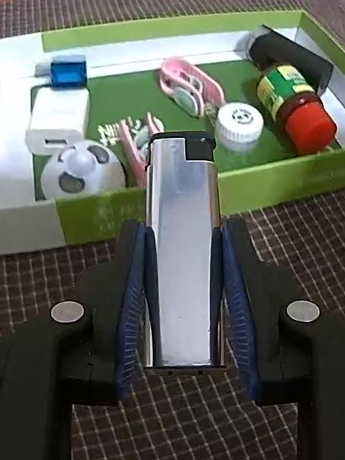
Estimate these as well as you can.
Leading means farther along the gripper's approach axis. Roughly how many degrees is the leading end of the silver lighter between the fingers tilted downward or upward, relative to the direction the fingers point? up by 39 deg
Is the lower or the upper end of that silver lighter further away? upper
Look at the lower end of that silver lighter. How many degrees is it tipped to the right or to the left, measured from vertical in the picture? right by 2 deg
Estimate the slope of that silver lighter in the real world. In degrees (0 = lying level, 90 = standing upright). 11 deg
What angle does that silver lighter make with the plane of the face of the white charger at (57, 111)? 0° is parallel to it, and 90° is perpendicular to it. 13 deg
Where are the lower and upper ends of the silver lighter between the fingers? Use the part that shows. (186, 372) and (180, 132)
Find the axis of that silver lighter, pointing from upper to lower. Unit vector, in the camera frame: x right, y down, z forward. [0.01, 0.94, -0.35]
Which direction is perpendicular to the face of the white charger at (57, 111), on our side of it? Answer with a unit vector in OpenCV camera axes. [0.07, -0.55, -0.83]
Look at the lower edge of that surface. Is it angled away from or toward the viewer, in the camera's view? toward
